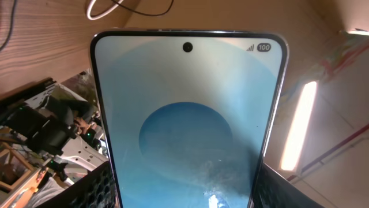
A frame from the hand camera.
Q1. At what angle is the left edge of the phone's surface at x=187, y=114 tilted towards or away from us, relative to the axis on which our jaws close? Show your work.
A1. Normal (right, down, forward): [-0.04, 0.36, -0.93]
Line between the fingertips: [1.00, 0.01, 0.00]
Result: away by 2°

